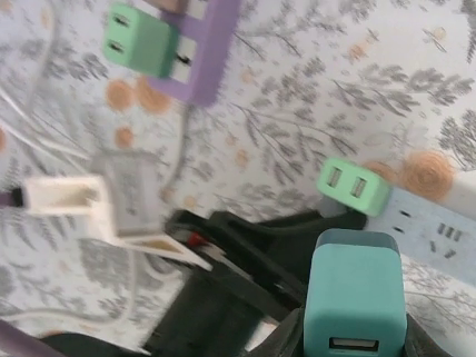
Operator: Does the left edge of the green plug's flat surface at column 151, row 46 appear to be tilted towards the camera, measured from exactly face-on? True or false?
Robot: true
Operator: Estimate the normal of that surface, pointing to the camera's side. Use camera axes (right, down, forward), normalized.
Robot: x=0.75, y=0.38, z=-0.54
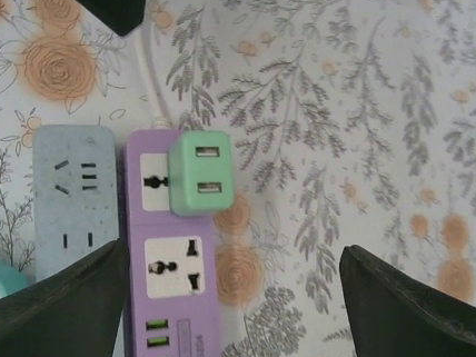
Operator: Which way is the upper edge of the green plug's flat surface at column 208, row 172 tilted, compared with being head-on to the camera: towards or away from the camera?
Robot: away
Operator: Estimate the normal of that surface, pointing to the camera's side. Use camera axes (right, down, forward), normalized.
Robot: x=0.32, y=-0.15, z=-0.94
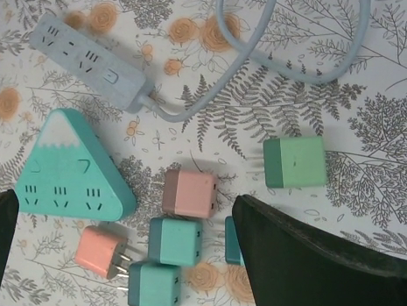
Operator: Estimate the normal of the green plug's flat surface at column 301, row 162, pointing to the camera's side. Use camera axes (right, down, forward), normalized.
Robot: x=-0.19, y=-0.15, z=-0.97
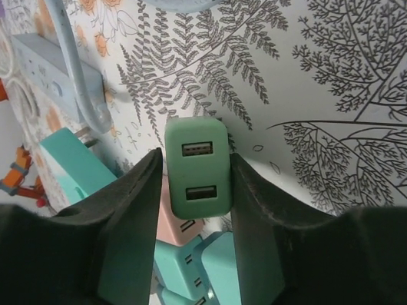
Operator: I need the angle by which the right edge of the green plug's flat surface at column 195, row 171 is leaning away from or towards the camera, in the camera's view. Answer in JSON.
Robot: {"direction": "away", "degrees": 1}
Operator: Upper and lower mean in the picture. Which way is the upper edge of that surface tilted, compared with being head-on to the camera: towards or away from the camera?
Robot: towards
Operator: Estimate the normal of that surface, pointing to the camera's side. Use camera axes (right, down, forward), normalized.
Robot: x=0.04, y=0.24, z=-0.97
